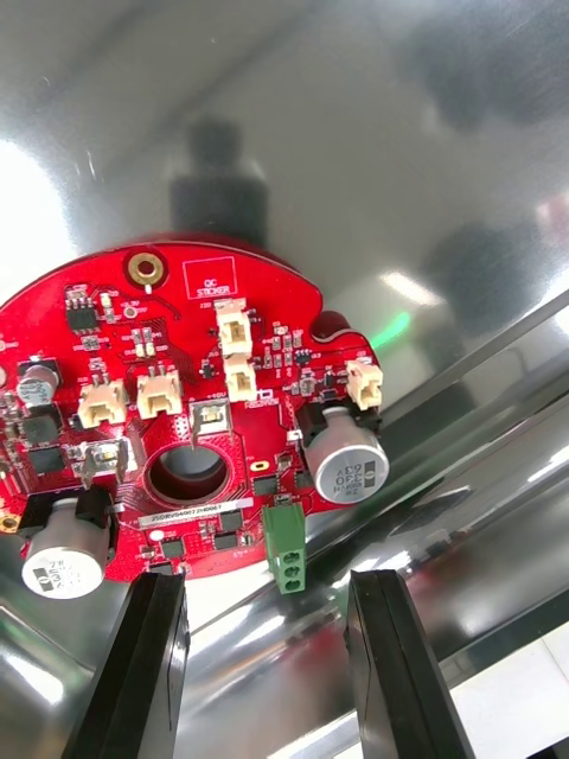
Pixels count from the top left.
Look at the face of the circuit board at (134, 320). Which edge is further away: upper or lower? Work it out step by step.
Normal (right, down, forward): [0.19, 0.50, -0.84]
Result: lower
